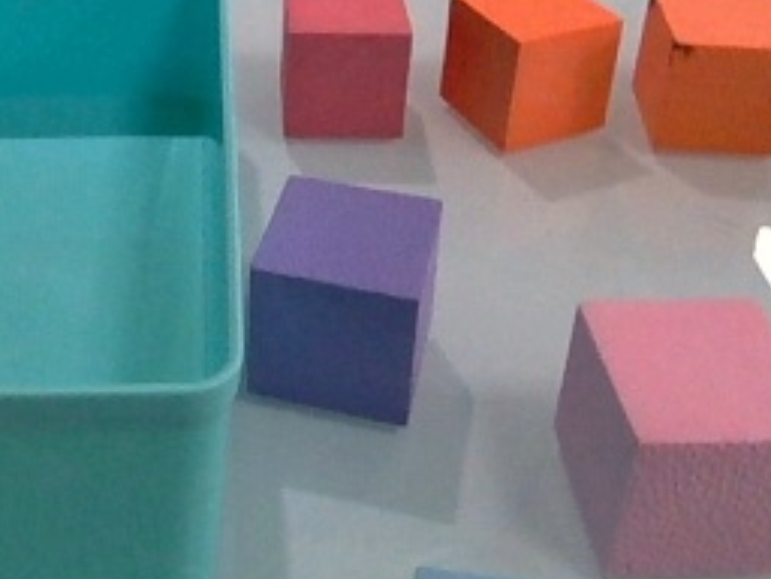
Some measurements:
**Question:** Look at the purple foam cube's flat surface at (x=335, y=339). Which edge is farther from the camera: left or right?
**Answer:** Left.

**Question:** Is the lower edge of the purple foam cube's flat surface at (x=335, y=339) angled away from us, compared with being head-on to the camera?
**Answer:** Yes.

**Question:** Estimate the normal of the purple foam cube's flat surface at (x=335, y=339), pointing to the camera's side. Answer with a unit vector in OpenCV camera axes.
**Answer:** [-0.16, 0.65, -0.74]

